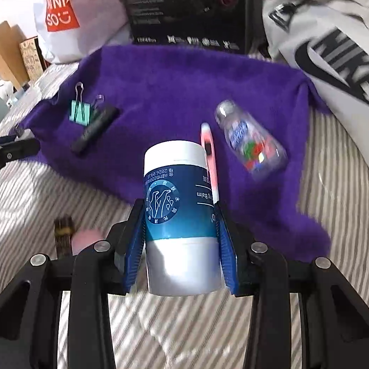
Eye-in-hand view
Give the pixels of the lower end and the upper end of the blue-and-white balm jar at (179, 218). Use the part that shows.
(183, 296) and (175, 140)

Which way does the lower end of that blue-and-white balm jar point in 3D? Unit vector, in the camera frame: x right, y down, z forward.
(0.05, 0.95, -0.31)

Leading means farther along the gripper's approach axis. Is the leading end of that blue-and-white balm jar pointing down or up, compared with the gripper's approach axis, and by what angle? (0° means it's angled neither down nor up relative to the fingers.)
48 degrees up

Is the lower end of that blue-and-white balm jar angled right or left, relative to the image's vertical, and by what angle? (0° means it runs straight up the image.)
3 degrees right

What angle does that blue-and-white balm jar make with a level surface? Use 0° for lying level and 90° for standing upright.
7 degrees

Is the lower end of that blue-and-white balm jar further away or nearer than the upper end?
Nearer

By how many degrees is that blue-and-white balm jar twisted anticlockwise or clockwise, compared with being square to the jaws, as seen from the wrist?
4 degrees anticlockwise

